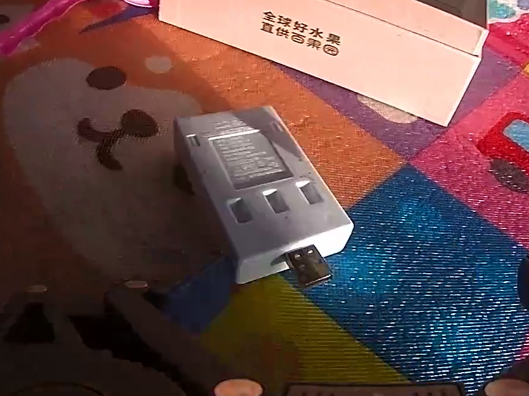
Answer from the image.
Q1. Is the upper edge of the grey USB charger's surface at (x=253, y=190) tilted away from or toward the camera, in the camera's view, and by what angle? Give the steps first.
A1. Normal (right, down, forward): (0.06, -0.68, -0.73)
Result: away by 44 degrees

